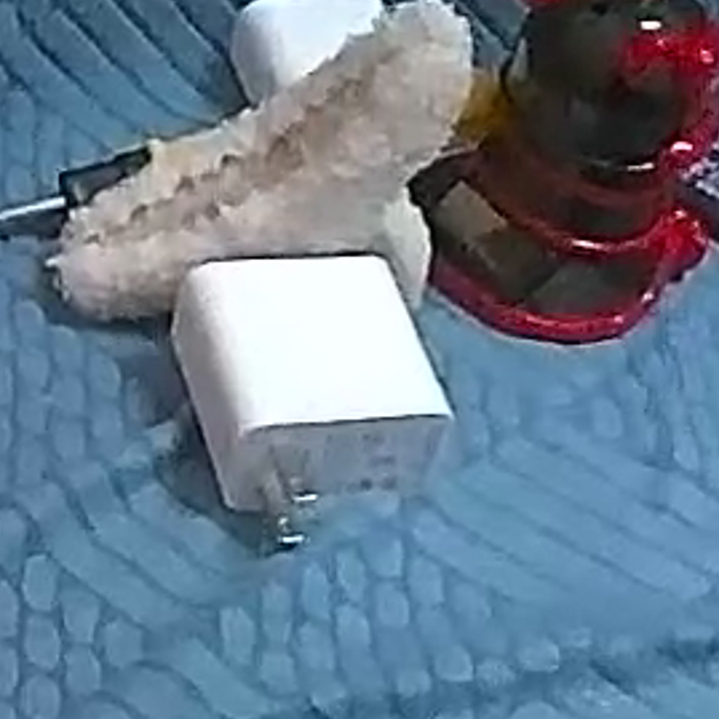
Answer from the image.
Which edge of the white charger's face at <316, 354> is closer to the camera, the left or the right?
left
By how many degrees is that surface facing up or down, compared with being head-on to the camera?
45° up
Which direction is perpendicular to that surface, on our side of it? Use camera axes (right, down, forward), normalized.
x=0.22, y=-0.69, z=-0.69
